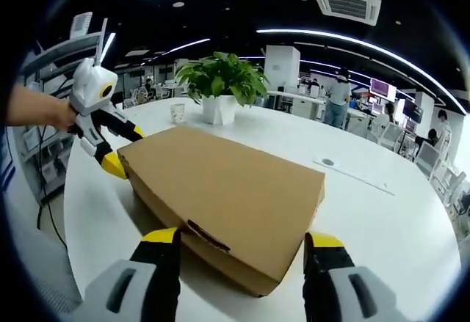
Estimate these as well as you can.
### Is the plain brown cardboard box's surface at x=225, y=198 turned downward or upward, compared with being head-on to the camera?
Up.

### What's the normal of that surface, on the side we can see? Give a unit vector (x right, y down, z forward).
x=0.03, y=-0.86, z=-0.51

